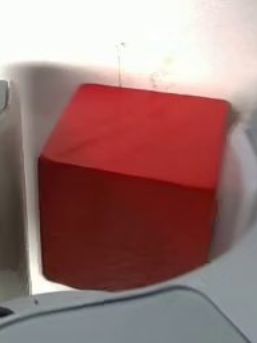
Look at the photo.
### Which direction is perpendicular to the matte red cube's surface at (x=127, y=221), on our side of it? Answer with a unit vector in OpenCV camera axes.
x=-0.20, y=0.45, z=-0.87

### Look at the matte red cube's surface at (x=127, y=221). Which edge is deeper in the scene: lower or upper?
lower

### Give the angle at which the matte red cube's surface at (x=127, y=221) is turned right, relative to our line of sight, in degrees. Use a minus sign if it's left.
-14

